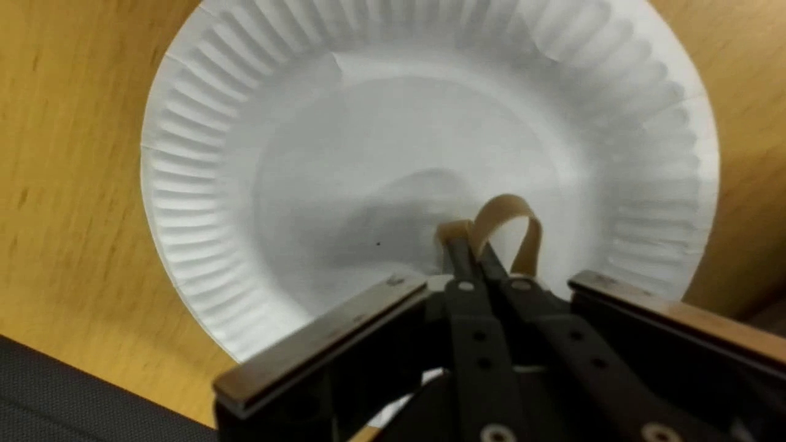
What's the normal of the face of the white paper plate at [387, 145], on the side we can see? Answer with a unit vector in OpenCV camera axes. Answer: [-0.08, 0.45, -0.89]
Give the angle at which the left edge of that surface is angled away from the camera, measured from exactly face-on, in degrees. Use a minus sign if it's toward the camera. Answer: 6
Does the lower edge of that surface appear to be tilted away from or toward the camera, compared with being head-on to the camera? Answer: away from the camera
